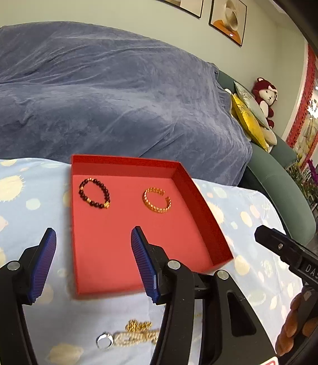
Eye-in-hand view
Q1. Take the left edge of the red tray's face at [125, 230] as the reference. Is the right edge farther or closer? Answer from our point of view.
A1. Farther

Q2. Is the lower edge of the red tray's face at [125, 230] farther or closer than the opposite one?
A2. Closer

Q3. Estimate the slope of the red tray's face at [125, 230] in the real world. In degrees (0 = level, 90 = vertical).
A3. 1°

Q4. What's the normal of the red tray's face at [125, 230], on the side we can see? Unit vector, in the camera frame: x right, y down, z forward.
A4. x=0.37, y=-0.72, z=-0.59

